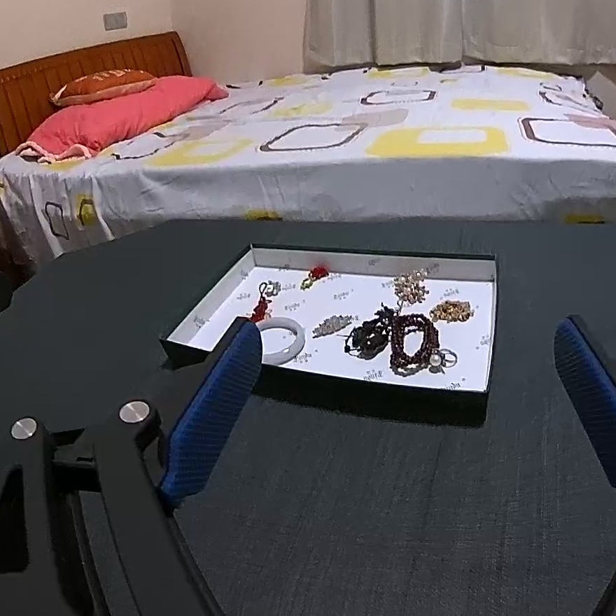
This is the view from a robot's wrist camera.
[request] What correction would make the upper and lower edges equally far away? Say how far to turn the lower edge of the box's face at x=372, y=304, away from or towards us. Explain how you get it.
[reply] Normal (right, down, forward): [-0.19, -0.78, -0.59]
Result: Turn it away from us by 52 degrees
